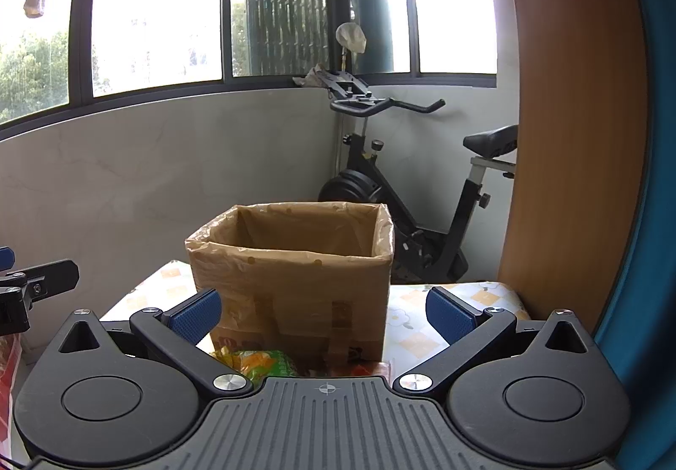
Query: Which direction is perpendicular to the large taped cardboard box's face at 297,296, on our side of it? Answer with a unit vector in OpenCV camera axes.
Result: x=-0.12, y=0.40, z=-0.91
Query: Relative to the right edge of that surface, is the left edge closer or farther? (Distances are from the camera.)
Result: Farther.
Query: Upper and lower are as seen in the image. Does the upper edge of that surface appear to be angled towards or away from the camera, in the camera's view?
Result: Towards.
